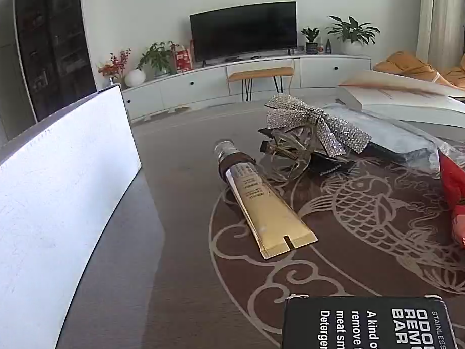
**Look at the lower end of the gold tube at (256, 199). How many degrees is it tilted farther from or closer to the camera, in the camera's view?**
closer by 48 deg

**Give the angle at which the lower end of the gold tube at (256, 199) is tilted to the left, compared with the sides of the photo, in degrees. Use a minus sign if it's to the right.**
-34

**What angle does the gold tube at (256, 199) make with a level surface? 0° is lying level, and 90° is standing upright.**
11 deg

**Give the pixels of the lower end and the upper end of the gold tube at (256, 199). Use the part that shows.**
(294, 256) and (219, 142)

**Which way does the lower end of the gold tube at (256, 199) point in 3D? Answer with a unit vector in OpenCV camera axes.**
(0.33, 0.52, -0.79)

